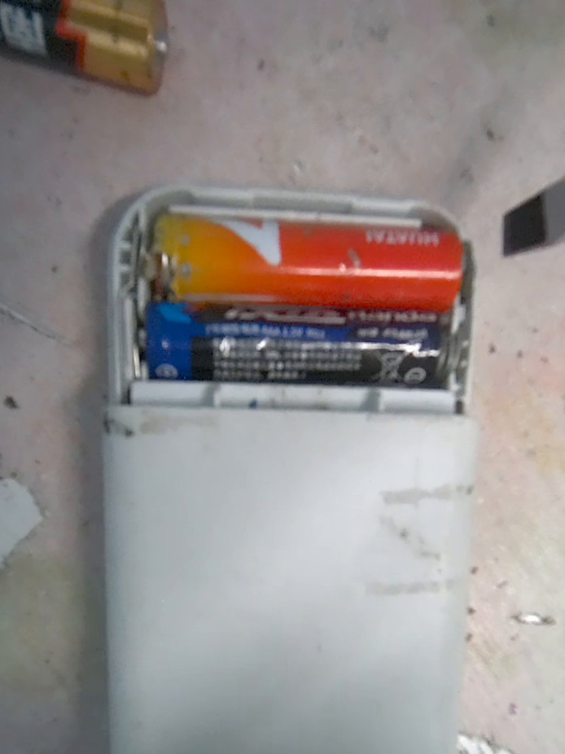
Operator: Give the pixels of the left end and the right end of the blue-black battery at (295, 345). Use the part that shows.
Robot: (142, 345) and (450, 345)
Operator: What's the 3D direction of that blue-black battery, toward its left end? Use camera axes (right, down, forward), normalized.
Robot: [-0.99, 0.00, -0.12]
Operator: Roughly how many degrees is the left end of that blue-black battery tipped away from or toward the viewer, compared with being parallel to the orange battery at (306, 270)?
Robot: 3 deg toward.
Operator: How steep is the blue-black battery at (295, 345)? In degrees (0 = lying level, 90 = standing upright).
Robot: 2 deg.
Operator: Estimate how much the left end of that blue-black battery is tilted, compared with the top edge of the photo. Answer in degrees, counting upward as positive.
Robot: 0
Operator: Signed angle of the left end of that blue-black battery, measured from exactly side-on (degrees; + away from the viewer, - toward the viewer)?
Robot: -9
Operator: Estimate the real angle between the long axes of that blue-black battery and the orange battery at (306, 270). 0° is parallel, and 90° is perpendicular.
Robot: 4 deg.
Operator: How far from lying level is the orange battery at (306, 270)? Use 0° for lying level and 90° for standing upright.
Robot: 0 deg.
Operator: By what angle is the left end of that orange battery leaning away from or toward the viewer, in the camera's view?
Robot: 6 deg toward.
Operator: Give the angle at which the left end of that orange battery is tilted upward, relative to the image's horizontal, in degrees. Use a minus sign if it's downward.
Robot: 4
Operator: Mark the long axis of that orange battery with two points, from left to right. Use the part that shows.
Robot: (152, 259) and (461, 281)
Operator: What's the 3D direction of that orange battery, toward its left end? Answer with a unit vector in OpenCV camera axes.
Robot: [-1.00, -0.05, -0.07]
